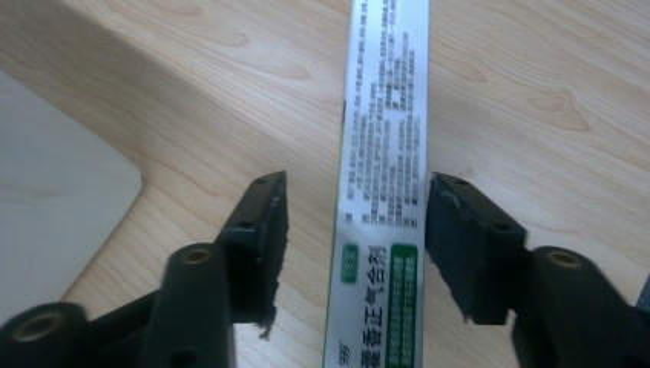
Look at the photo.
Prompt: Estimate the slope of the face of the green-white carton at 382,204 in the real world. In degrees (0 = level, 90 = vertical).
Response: 0 deg

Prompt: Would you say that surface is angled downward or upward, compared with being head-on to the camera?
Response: Upward

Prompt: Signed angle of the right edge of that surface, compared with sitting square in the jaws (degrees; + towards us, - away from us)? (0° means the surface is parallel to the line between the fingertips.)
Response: 2

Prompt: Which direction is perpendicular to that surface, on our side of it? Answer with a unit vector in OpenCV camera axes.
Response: [-0.03, -0.21, -0.98]

